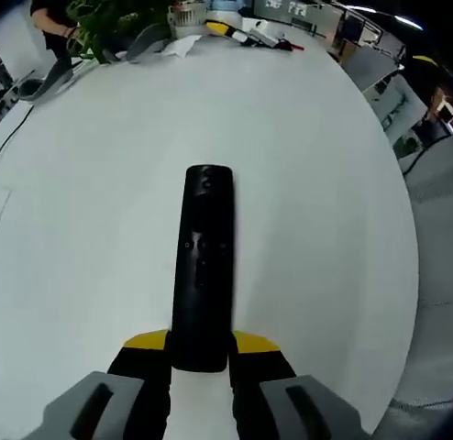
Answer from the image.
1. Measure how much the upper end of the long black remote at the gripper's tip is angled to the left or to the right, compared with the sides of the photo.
To the right by 4 degrees
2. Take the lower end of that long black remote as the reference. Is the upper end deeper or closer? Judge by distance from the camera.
Deeper
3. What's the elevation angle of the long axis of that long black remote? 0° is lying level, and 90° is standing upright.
1 degree
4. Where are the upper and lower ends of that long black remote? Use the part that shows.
211,165 and 197,371
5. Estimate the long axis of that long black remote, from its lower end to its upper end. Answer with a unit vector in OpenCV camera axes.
(0.03, -0.93, 0.37)
